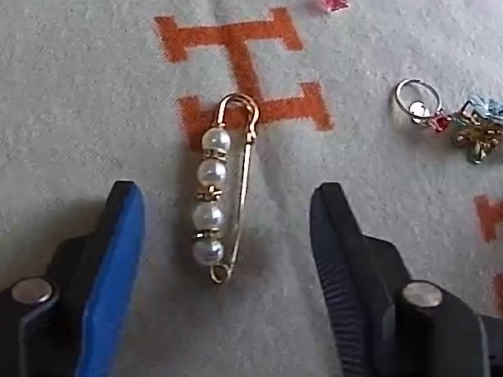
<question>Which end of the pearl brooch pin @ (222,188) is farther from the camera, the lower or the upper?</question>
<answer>The upper end</answer>
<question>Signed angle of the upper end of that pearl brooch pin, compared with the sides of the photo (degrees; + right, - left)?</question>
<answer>9</answer>
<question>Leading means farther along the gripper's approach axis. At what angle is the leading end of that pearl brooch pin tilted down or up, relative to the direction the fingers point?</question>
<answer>41° up</answer>
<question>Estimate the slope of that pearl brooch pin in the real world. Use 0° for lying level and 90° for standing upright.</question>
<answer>2°</answer>
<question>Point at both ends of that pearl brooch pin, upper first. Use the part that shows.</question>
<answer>(237,93) and (207,282)</answer>
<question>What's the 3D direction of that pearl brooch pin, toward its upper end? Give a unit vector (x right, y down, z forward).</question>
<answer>(0.12, -0.93, 0.35)</answer>
